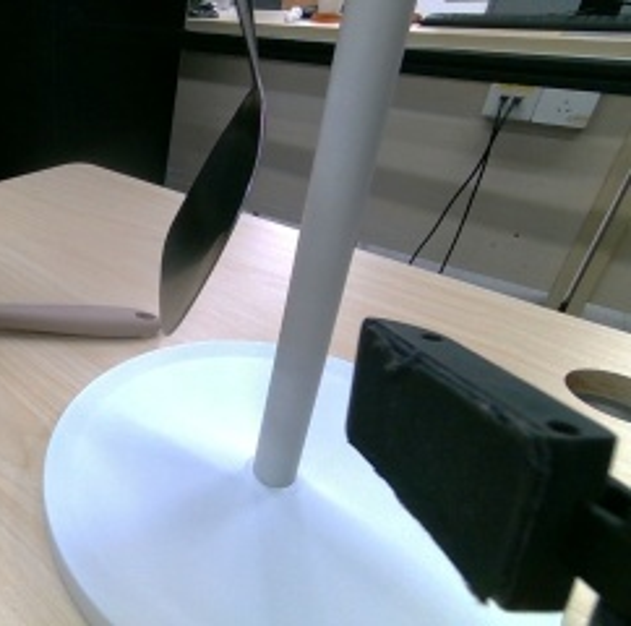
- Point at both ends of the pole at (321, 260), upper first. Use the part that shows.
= (381, 1) and (268, 486)
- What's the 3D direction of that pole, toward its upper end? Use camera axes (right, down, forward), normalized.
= (0.19, -0.87, -0.46)
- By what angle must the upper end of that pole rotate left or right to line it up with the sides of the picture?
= Turn it left by 13 deg.
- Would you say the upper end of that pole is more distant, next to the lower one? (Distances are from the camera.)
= No.
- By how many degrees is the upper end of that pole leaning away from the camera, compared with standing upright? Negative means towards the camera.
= 0
